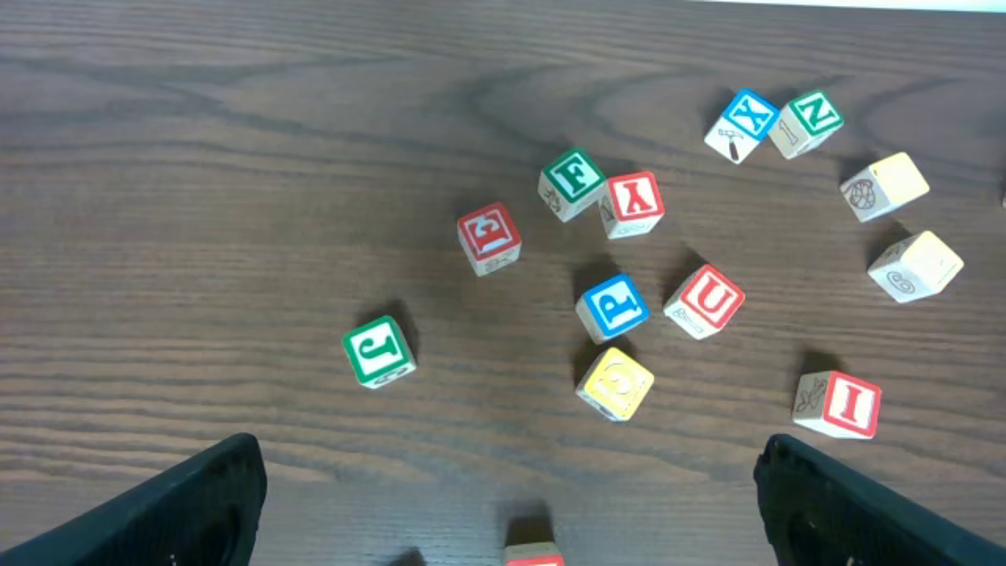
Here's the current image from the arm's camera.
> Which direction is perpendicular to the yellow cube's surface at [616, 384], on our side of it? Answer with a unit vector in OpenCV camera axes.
(0.04, -0.26, -0.97)
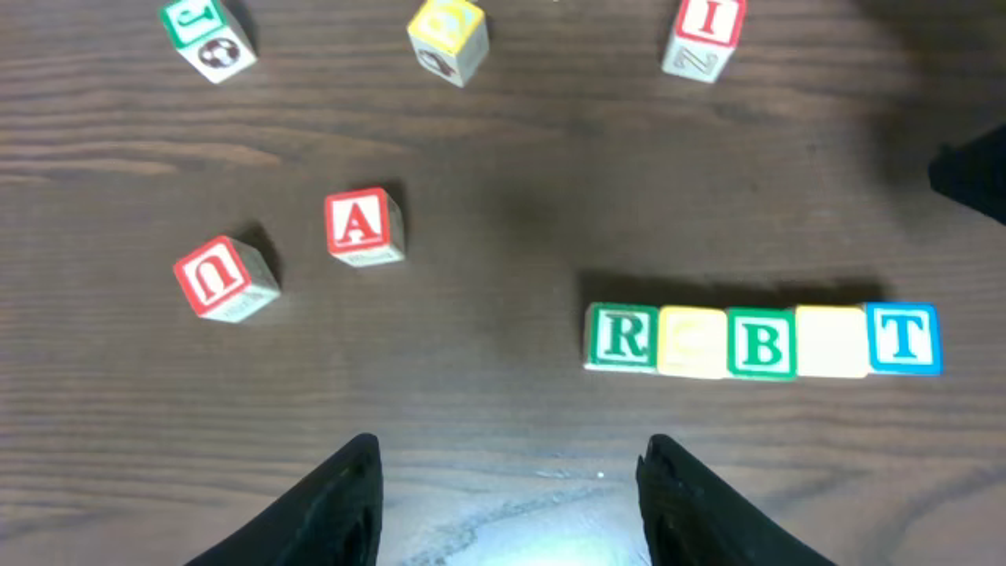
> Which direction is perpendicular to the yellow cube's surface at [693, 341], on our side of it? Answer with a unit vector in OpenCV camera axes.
(-0.05, -0.17, -0.98)
